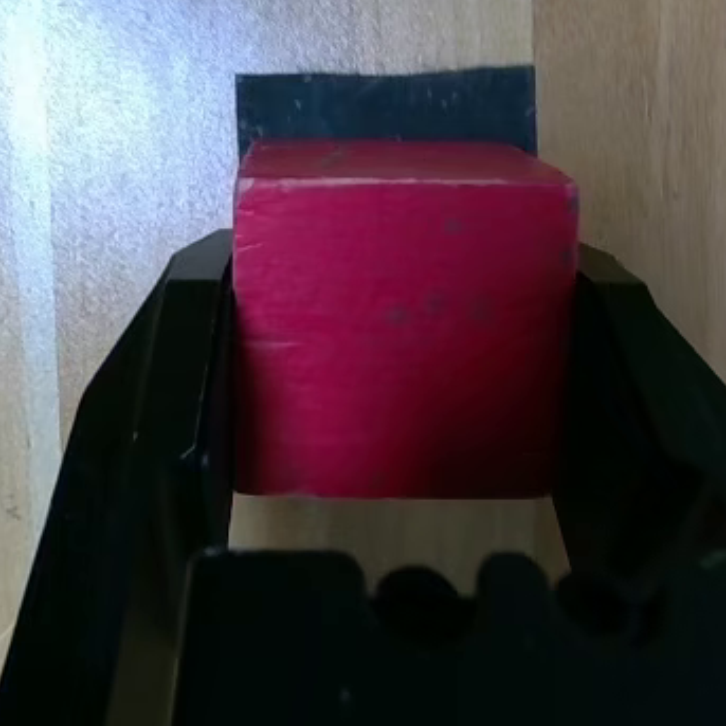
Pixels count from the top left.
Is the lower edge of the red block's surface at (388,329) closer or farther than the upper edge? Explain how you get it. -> Normal (right, down, forward): (0.08, 0.34, -0.94)
Result: farther
